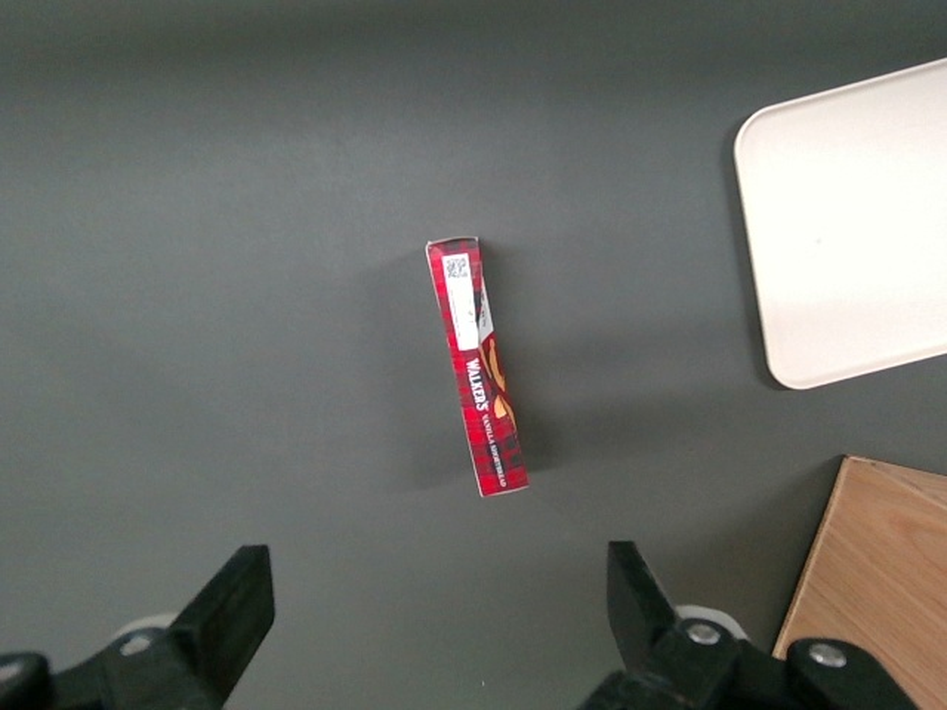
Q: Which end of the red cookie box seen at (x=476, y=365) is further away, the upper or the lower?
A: Lower
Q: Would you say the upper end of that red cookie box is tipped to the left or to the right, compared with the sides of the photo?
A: Left
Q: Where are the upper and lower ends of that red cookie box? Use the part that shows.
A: (x=450, y=237) and (x=503, y=493)
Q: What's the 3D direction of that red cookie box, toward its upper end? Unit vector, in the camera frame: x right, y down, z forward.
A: x=-0.20, y=-0.97, z=-0.17
